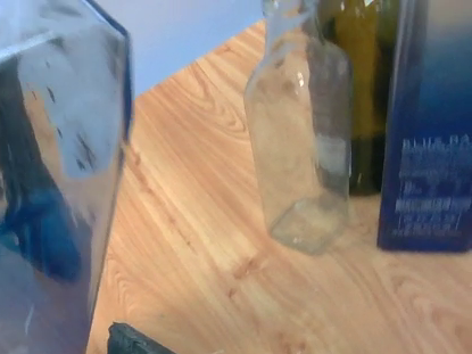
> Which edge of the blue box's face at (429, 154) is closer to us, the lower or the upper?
upper
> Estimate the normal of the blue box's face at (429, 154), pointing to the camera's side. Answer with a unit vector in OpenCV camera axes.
[-0.14, 0.75, -0.64]
